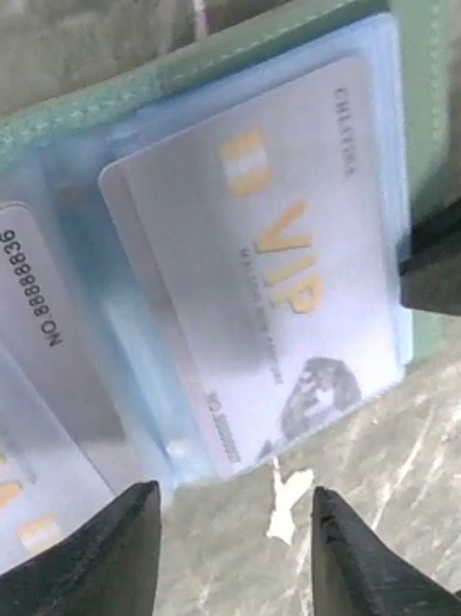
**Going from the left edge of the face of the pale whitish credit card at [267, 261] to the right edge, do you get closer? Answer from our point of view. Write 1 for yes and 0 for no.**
0

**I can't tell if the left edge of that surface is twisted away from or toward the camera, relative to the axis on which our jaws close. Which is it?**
toward the camera

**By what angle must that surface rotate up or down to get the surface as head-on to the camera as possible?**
turn it 30 degrees up

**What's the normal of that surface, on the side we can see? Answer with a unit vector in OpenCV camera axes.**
x=0.43, y=0.48, z=-0.76

